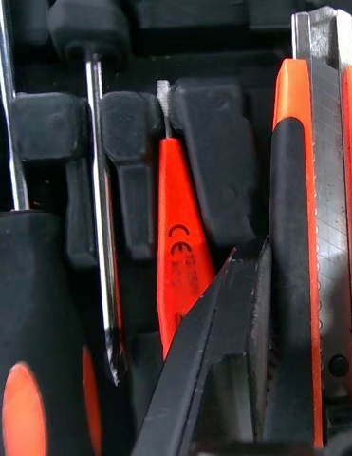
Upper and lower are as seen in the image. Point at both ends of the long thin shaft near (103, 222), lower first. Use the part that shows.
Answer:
(118, 384) and (90, 55)
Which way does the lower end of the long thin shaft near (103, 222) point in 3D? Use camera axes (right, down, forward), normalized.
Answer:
(0.10, 0.98, -0.15)
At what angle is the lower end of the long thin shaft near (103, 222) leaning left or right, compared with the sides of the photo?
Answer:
right by 5°
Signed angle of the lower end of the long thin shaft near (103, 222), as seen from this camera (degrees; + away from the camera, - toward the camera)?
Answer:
-12
